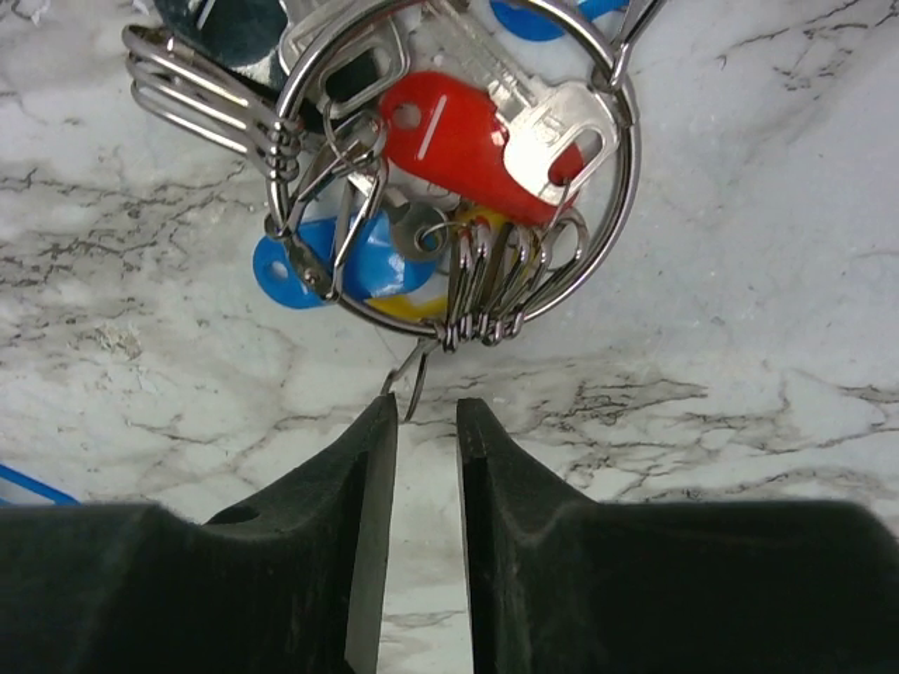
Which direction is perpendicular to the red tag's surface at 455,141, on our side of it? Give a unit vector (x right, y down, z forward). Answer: [-0.02, 0.36, -0.93]
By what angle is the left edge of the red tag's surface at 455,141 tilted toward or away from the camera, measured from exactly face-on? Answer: away from the camera by 1 degree
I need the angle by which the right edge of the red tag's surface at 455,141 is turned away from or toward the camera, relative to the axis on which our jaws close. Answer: toward the camera by 2 degrees
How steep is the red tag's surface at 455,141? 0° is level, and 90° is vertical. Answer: 13 degrees
